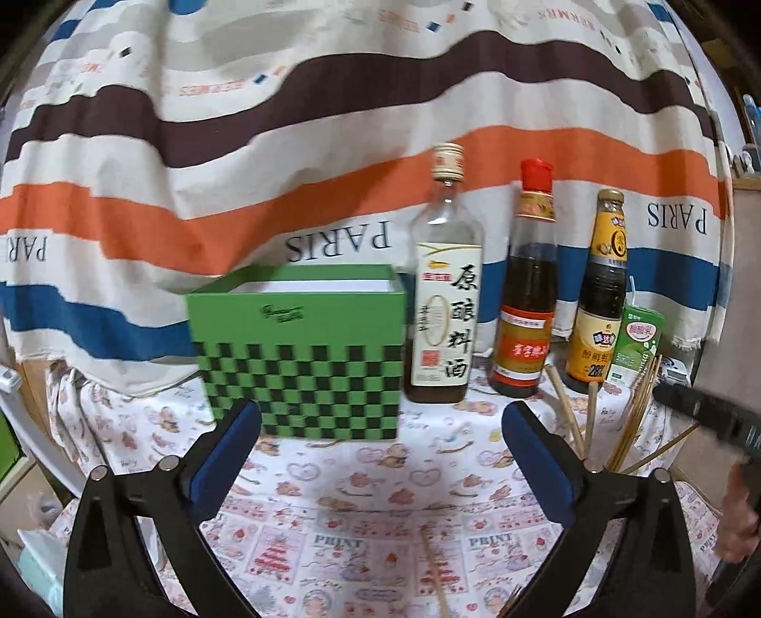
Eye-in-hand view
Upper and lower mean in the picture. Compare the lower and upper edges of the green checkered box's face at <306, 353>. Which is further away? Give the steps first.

Normal (right, down, forward): x=0.04, y=0.30, z=-0.95
Result: the lower edge

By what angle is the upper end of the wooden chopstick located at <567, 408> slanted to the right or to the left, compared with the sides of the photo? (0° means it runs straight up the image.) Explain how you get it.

Ends: upper <548, 363>; lower <583, 454>
Result: to the left by 21 deg

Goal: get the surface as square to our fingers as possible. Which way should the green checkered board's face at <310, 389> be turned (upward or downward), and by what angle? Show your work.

Normal (right, down, forward): x=0.04, y=0.30, z=-0.95
Fingers: x=-0.02, y=-0.24, z=0.97
Result: turn it upward by 4 deg

